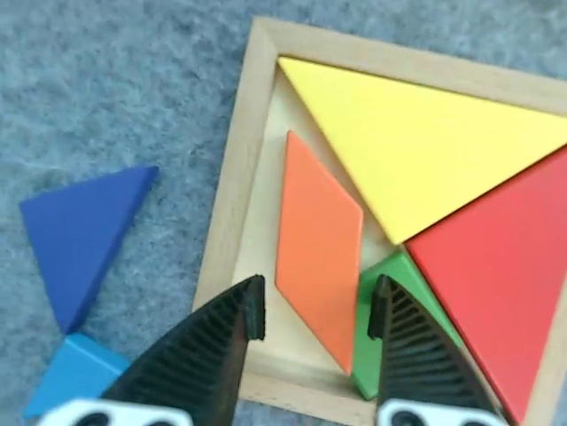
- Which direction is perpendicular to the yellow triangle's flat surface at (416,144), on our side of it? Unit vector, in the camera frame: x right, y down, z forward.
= (-0.08, 0.05, -1.00)
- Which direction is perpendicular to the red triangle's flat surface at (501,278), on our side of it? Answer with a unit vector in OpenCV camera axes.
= (-0.07, 0.05, -1.00)
